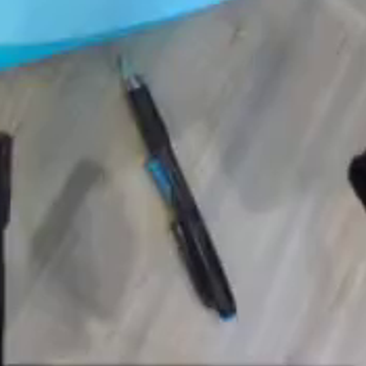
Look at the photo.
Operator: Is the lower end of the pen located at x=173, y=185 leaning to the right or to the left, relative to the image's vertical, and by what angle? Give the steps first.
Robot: Ends: lower x=225, y=319; upper x=123, y=58
Result: 21 deg to the right
